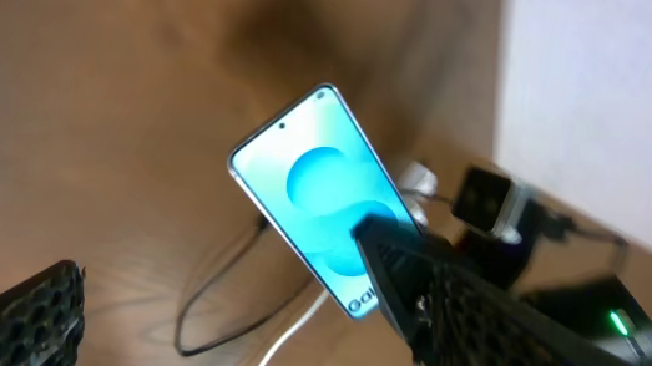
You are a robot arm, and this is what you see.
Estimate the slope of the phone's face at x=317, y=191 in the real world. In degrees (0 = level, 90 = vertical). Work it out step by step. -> Normal (right, down, forward): x=0.40, y=0.36, z=-0.84
Up: x=0.70, y=0.57, z=-0.43
Result: 31 deg.
